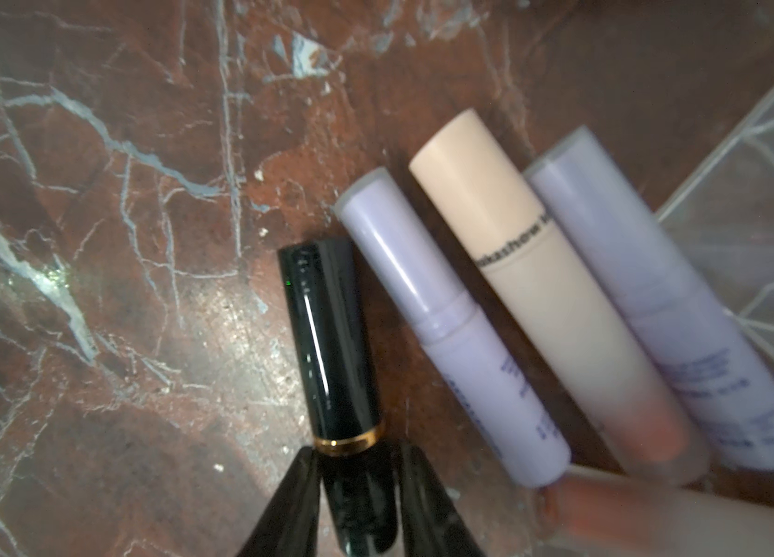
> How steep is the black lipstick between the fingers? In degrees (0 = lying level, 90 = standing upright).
3°.
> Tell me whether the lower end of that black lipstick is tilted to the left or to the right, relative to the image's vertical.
Right.
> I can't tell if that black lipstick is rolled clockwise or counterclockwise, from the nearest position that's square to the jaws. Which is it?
CCW.
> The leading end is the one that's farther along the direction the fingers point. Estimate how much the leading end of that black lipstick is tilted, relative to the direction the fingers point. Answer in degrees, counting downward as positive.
-66
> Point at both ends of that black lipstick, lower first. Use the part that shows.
x=374, y=555 and x=308, y=242
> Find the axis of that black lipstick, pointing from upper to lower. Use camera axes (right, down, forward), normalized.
x=0.21, y=0.98, z=0.06
